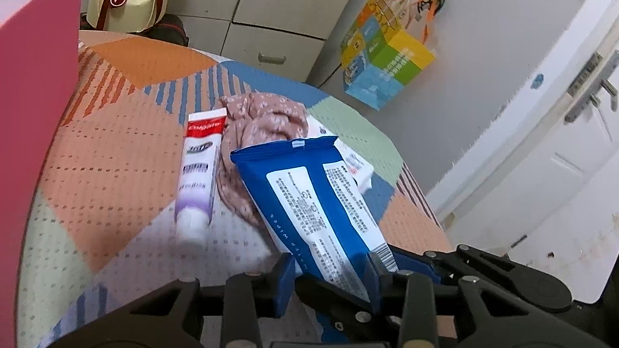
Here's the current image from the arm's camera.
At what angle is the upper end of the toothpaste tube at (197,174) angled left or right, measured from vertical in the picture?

7 deg right

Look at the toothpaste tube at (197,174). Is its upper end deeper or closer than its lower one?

deeper

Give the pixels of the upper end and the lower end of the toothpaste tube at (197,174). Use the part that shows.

(208,104) and (190,244)

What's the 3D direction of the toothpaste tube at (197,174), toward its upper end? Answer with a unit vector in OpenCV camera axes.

[-0.19, -0.65, 0.74]

